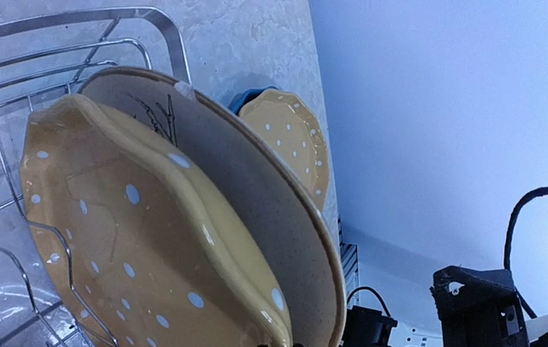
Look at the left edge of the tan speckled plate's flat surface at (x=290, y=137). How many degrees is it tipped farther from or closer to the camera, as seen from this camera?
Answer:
Closer to the camera by 52°.
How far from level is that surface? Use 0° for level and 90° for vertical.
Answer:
6°.
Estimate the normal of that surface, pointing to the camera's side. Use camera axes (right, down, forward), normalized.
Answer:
(0.75, 0.04, -0.66)
